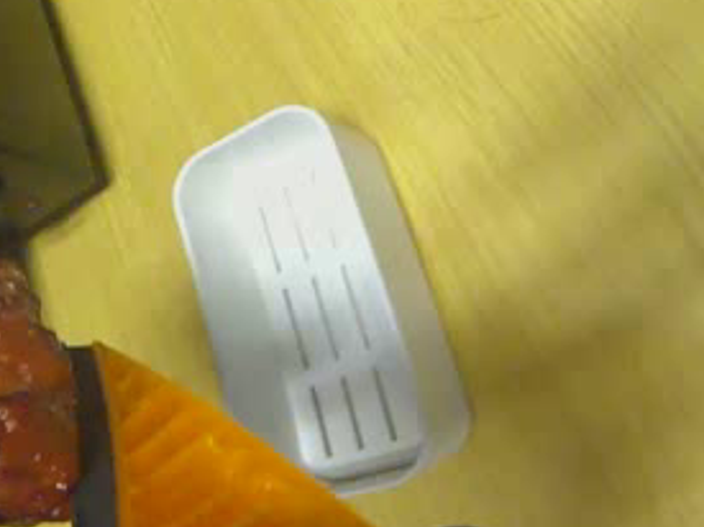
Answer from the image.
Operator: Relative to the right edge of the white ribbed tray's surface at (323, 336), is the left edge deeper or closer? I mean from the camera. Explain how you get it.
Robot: Normal (right, down, forward): [-0.40, -0.02, -0.92]
Result: Deeper.
